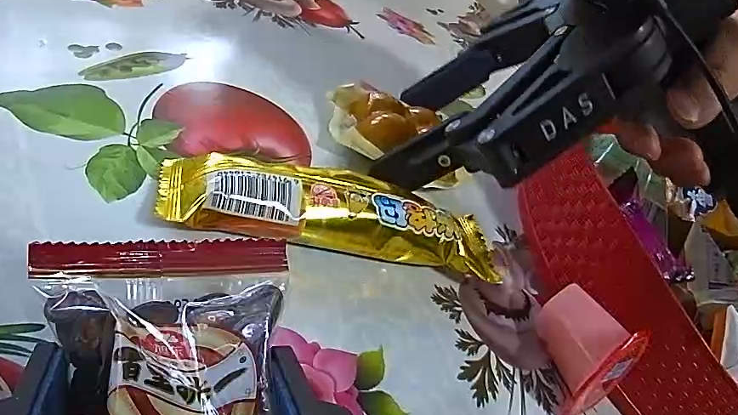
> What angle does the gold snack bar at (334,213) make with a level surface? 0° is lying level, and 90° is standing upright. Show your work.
Ends: right (506,253); left (159,177)
Axis, left to right (right, down, forward): x=0.81, y=0.19, z=0.55
Up: x=0.48, y=-0.67, z=-0.57
Result: 3 deg.
